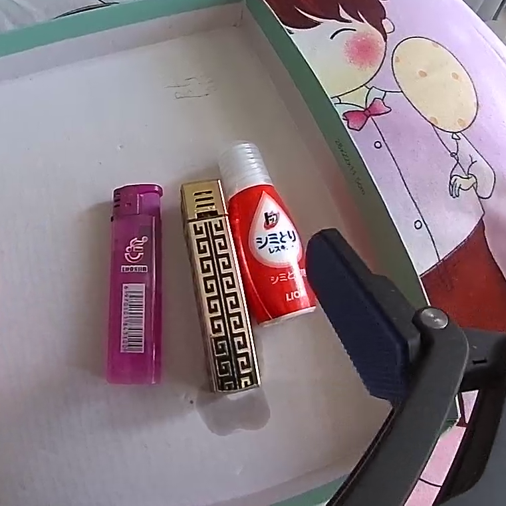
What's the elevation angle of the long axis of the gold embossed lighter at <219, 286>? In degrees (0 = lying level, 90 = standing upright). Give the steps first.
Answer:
Ends: lower <237, 391>; upper <198, 180>
Axis, upper to lower (right, down, forward): [0.23, 0.95, -0.19]
Up: [0.16, -0.29, -0.95]
Result: 3°.
